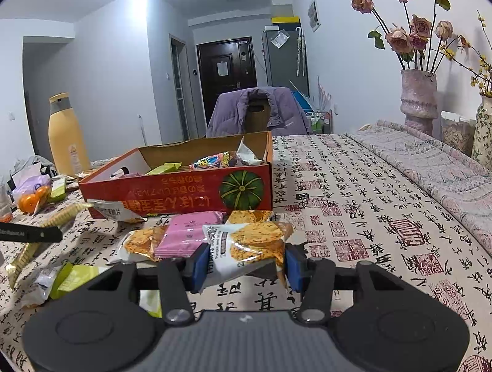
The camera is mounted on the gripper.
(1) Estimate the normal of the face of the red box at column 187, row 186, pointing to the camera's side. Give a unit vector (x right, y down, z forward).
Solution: [-0.09, 0.45, -0.89]
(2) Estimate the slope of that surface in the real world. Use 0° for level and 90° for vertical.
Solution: 87°.
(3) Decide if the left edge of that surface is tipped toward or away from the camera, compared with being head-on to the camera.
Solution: Away from the camera.
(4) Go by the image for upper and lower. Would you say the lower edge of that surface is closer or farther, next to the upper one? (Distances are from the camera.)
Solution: Farther.
